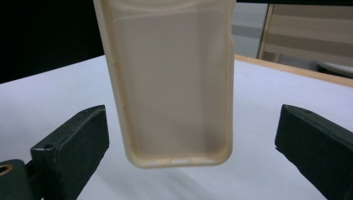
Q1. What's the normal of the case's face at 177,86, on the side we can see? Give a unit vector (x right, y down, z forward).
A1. [-0.07, 0.30, -0.95]

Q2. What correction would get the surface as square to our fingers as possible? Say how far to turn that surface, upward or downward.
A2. turn it 1° down

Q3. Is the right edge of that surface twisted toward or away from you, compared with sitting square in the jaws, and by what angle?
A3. 4° toward

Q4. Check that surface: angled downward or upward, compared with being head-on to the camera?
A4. down

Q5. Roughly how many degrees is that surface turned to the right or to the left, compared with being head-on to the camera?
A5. 4° left

